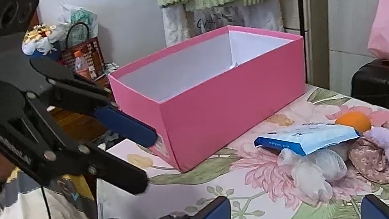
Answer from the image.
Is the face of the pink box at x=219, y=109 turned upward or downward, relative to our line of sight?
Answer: Down.
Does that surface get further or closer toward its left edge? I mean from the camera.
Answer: Closer.
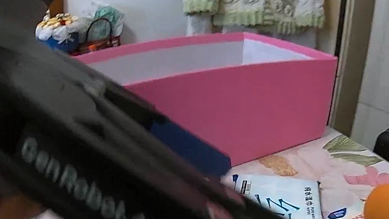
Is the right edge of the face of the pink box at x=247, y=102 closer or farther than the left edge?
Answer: Farther.
